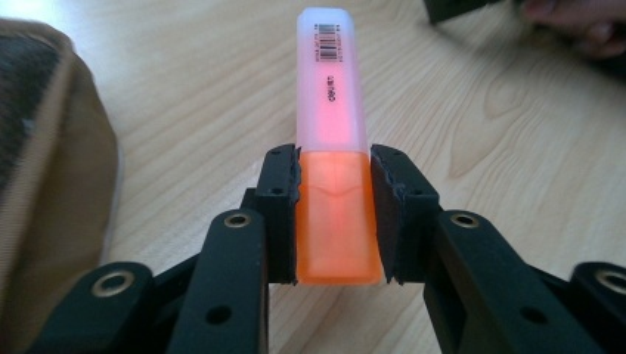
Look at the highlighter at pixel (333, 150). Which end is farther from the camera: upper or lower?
The upper end

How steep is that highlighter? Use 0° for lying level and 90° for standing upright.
5 degrees

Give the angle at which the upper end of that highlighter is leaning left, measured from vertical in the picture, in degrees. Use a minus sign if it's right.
4

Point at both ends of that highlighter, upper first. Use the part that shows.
(324, 6) and (342, 284)

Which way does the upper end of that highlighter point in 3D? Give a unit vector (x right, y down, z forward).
x=-0.02, y=-0.88, z=0.47

